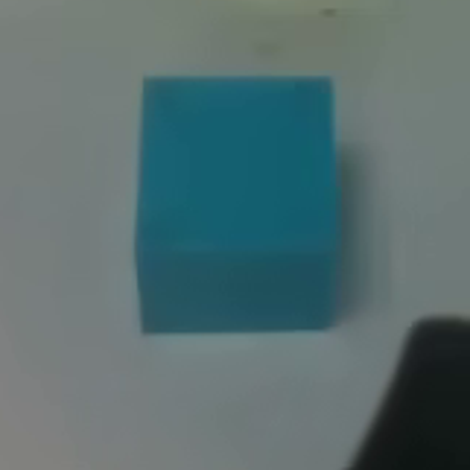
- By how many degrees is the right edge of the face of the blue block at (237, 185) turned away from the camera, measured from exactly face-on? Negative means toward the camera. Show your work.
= Normal (right, down, forward): [-0.04, -0.45, -0.89]
Result: -2
